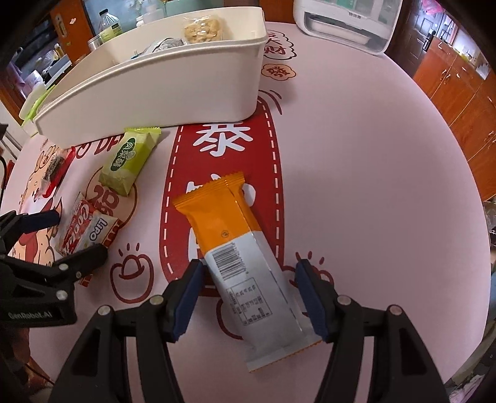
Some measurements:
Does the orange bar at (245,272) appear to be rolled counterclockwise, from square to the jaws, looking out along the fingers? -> Yep
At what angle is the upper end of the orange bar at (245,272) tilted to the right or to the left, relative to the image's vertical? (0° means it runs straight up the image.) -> 25 degrees to the left
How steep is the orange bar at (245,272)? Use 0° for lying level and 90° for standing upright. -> 1 degree
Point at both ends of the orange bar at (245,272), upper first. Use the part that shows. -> (206,183) and (288,358)
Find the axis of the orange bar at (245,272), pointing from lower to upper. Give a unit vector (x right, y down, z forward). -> (-0.42, -0.83, 0.37)
